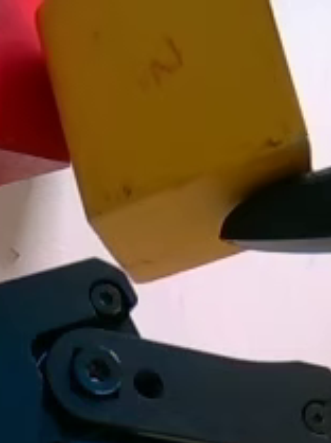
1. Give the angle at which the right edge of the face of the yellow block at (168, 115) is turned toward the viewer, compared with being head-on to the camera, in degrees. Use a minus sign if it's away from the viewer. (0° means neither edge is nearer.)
5
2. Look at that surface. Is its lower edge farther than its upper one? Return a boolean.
false
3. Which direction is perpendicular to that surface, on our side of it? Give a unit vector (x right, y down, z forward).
[-0.09, -0.08, -0.99]
